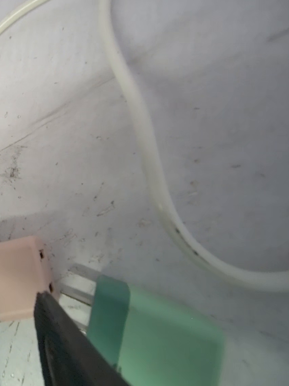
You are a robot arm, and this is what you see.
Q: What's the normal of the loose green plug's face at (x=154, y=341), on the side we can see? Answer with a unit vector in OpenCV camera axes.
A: [0.15, -0.13, -0.98]
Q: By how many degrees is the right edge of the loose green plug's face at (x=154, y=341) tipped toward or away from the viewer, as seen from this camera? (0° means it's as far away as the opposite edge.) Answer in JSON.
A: {"direction": "away", "degrees": 7}
